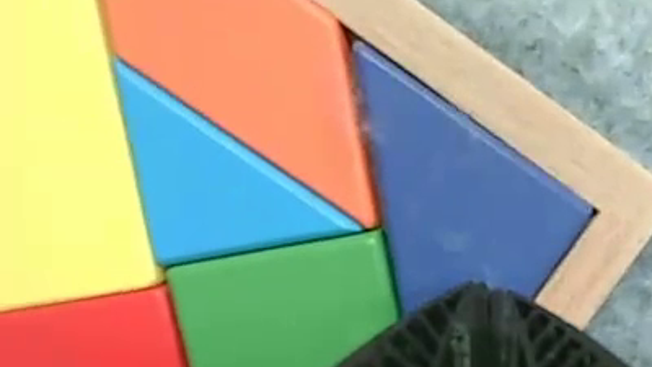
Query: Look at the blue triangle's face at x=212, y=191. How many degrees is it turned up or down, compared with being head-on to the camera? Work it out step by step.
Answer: Normal (right, down, forward): x=-0.24, y=0.10, z=-0.97
Result: 7° down
